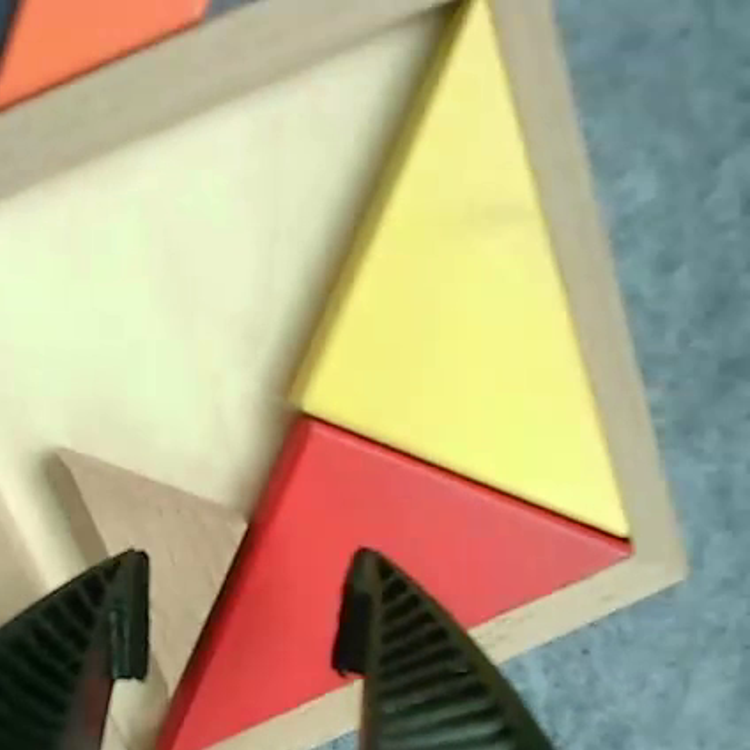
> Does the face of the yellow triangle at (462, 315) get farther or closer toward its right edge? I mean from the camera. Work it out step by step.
Normal (right, down, forward): (0.33, 0.16, -0.93)
Result: farther
